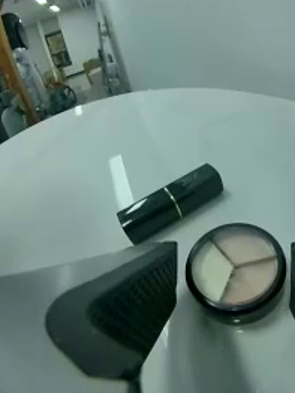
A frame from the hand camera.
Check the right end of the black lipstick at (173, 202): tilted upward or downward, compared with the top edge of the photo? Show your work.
Ends: right (220, 175); left (123, 230)
Result: Upward
